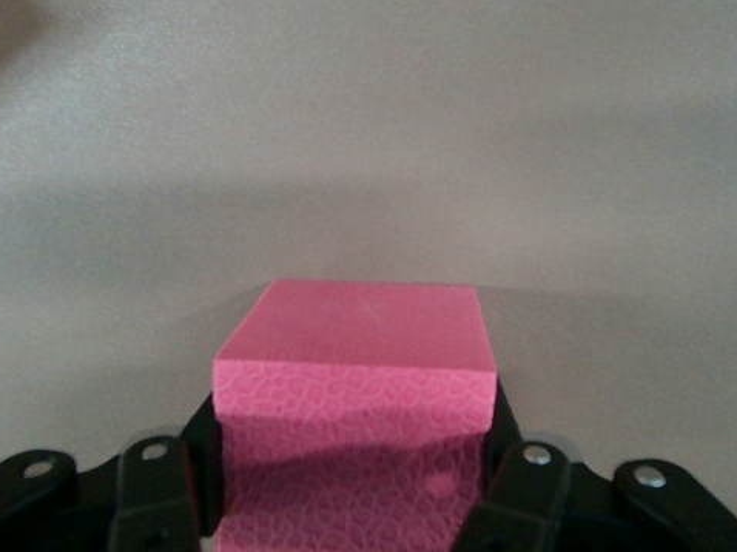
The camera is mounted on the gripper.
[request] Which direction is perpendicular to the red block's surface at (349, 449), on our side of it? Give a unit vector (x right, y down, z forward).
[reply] x=-0.07, y=0.26, z=-0.96
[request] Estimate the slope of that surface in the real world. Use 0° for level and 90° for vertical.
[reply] 2 degrees.
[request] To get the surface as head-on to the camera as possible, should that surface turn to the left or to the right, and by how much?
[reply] Turn it 6 degrees to the right.
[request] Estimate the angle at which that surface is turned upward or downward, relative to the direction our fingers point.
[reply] 2 degrees downward.
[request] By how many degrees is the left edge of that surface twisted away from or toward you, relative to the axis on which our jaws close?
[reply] 1 degree away from me.
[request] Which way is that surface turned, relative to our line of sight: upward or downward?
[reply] Downward.
